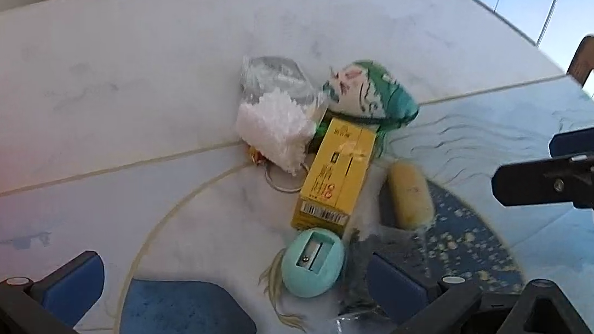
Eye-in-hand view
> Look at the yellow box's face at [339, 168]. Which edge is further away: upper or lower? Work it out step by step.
Normal (right, down, forward): [0.16, -0.65, -0.74]
Result: Upper.
